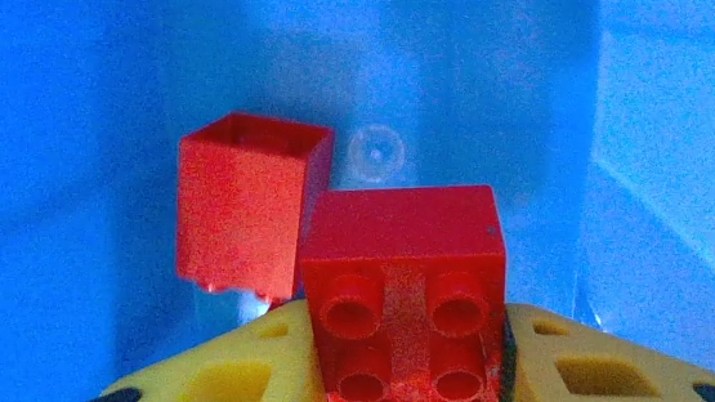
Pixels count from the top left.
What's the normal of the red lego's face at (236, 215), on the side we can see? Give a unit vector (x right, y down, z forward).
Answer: (-0.14, 0.35, -0.93)
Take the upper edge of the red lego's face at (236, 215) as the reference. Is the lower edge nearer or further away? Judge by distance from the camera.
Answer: Further away.
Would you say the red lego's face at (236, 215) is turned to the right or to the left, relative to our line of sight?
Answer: To the left.
